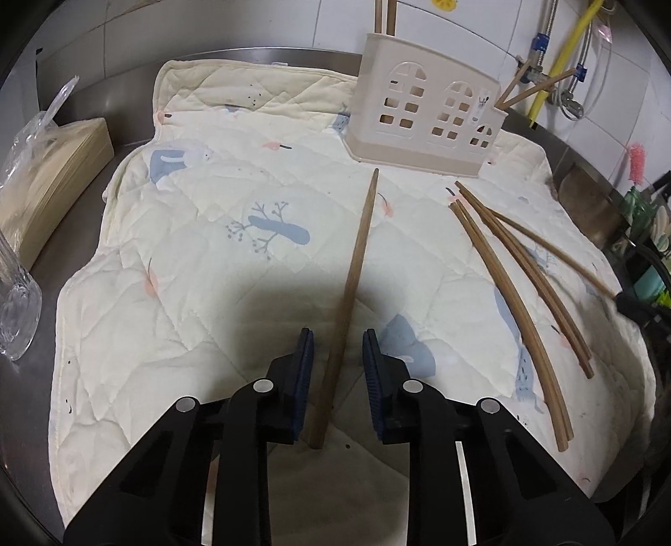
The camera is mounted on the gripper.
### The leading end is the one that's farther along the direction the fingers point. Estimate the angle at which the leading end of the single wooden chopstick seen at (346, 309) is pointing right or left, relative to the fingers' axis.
14° right

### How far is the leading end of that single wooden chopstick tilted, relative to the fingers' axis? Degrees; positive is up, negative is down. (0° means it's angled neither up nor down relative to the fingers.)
33

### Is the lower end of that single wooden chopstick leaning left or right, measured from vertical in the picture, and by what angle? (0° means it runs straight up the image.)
13° left

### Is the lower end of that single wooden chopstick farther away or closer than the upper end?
closer

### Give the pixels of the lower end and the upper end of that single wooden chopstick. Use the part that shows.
(313, 448) and (376, 168)

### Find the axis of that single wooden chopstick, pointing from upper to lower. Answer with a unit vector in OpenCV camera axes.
[-0.21, 0.73, -0.65]

